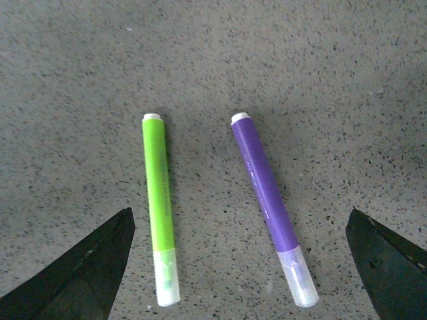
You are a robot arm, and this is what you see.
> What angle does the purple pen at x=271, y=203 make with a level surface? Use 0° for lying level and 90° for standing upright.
2 deg.
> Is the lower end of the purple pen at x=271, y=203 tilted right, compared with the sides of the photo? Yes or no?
Yes.
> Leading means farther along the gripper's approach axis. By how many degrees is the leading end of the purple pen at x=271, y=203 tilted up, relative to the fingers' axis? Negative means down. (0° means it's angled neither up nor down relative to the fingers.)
49
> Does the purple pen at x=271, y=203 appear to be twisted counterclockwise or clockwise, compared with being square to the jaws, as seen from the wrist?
Counterclockwise.
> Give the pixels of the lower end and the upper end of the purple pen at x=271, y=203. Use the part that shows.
x=309, y=306 and x=239, y=113
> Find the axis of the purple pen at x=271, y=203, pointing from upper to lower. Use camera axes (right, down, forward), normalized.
(0.31, 0.93, -0.19)
